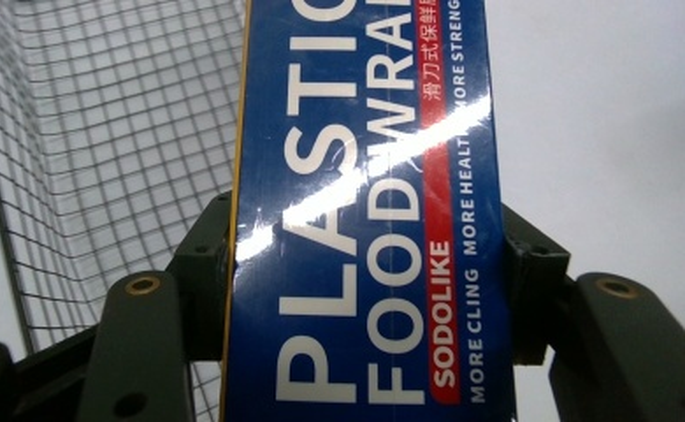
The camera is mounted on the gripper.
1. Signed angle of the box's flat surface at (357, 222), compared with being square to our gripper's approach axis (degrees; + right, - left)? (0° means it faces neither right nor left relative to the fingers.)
-1
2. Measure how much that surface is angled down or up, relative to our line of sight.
12° up.
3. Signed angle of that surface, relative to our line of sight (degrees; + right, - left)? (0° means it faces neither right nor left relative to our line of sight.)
6
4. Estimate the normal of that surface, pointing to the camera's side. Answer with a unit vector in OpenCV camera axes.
(0.06, -0.23, -0.97)
